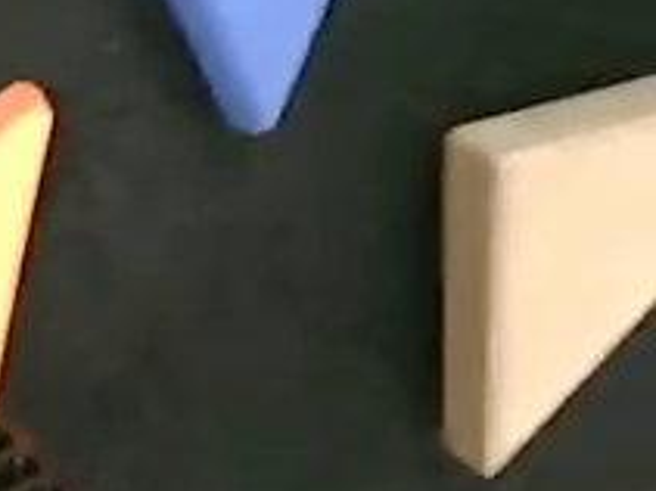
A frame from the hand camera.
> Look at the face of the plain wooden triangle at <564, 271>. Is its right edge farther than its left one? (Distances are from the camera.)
Yes
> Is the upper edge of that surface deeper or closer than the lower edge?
Closer
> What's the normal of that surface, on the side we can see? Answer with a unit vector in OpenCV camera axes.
(0.44, 0.40, -0.81)
